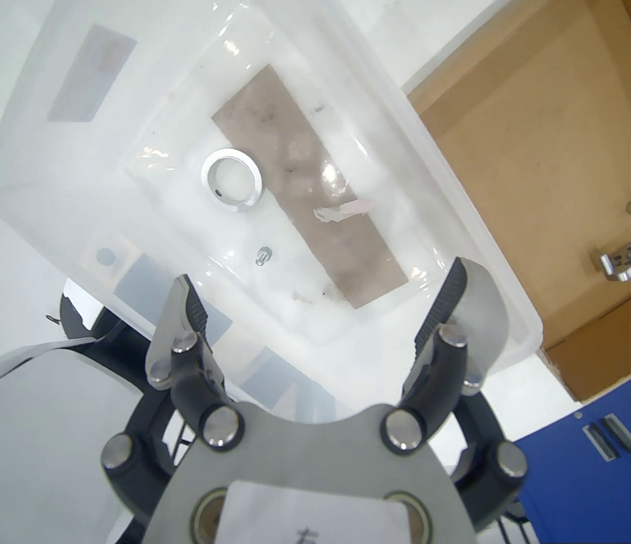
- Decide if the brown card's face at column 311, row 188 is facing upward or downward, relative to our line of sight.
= down
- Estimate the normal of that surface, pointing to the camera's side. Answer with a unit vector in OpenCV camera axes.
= x=-0.01, y=0.47, z=-0.89
